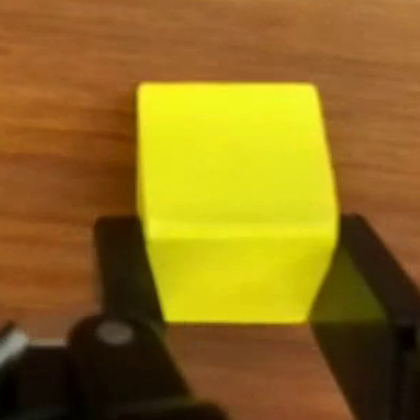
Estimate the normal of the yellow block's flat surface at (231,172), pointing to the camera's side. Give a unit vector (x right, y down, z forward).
x=0.08, y=-0.59, z=-0.81
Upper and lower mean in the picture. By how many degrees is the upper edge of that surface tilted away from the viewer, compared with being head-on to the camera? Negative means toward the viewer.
38
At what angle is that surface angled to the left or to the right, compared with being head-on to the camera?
to the right by 7°
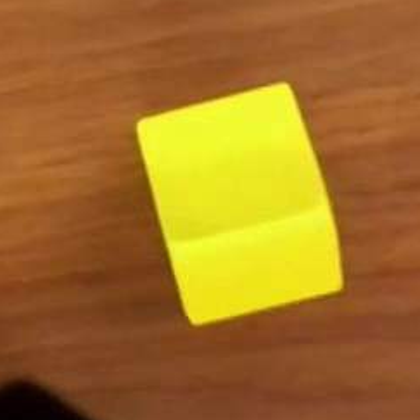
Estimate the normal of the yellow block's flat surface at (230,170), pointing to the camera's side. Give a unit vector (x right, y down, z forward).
x=-0.15, y=-0.31, z=-0.94
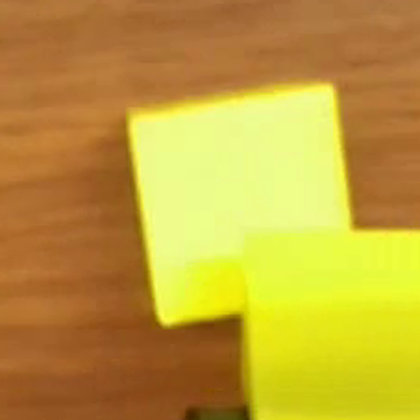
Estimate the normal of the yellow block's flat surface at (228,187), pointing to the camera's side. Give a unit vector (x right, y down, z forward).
x=-0.01, y=0.05, z=-1.00
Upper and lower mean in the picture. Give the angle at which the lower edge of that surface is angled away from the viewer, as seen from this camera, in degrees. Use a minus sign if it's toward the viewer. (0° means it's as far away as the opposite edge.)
2
